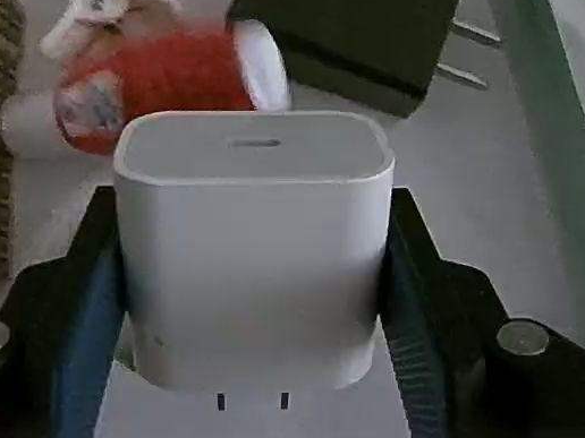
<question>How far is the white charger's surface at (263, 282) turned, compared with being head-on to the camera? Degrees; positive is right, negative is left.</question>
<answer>3</answer>
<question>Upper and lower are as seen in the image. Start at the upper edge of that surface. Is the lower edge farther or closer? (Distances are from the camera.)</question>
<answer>Farther.</answer>
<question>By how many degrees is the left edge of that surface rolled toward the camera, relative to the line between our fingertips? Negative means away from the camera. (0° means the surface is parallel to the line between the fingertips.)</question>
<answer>1</answer>
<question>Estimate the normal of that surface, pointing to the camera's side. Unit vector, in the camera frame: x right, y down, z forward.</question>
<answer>x=0.08, y=0.43, z=-0.90</answer>
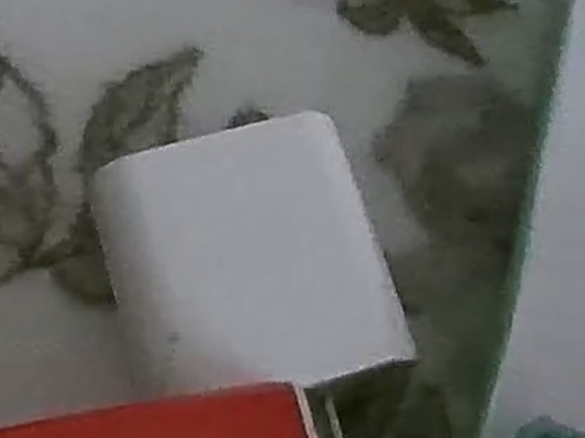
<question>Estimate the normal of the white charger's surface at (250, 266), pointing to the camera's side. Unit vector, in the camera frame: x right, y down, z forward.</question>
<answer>x=0.14, y=-0.39, z=-0.91</answer>
